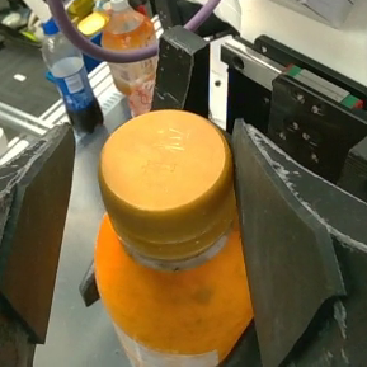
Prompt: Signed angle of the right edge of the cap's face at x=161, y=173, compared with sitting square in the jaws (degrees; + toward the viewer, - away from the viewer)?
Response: 9

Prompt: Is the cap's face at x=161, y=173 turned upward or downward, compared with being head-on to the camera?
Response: Up

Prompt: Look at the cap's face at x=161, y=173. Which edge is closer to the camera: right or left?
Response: Right

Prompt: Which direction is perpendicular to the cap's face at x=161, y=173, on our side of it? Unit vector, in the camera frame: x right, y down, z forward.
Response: (-0.12, -0.59, -0.80)

